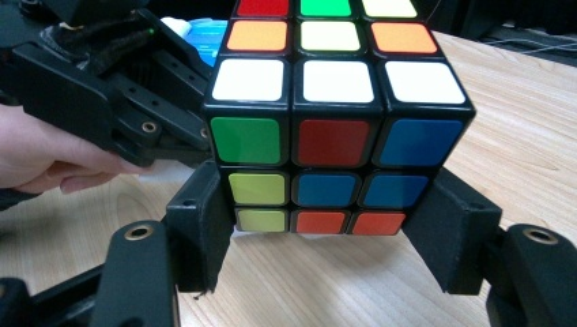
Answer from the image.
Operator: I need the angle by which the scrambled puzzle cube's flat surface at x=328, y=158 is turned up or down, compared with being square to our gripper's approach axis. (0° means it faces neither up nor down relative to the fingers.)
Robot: Down by 32°.
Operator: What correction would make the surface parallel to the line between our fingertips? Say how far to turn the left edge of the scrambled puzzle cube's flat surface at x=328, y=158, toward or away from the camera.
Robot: Turn it toward the camera by 1°.
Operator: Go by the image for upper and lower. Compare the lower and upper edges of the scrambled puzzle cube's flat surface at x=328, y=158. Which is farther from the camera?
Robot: Lower.
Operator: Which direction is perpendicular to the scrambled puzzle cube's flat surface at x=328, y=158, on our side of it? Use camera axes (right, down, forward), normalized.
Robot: x=-0.01, y=0.76, z=-0.65
